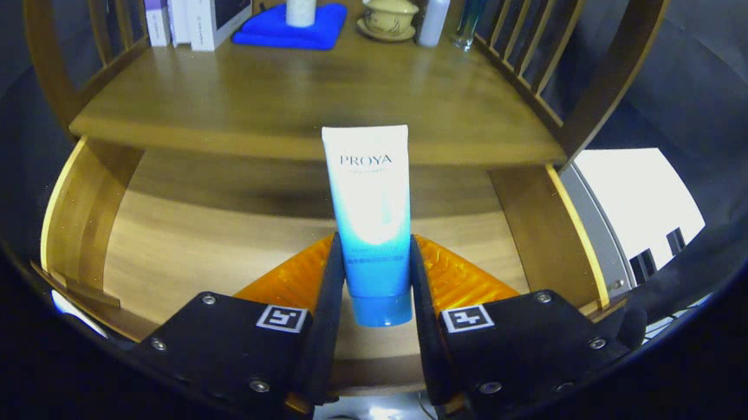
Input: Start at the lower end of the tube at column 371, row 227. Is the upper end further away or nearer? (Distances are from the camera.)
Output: nearer
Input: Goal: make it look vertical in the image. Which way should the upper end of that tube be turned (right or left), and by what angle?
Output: turn it right by 6°
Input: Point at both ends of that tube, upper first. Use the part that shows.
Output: column 362, row 124 and column 382, row 327
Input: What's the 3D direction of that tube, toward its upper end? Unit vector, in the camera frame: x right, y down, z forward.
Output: [-0.07, -0.95, -0.29]
